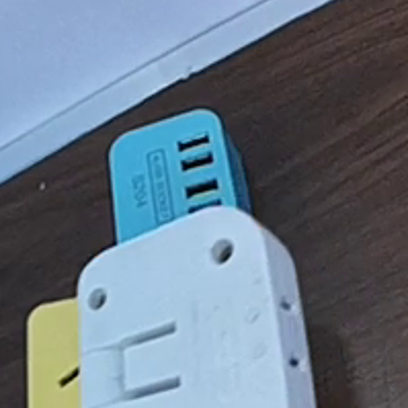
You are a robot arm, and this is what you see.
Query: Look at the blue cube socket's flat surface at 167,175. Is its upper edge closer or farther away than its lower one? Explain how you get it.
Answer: Normal (right, down, forward): [-0.31, -0.44, -0.84]
Result: Farther away
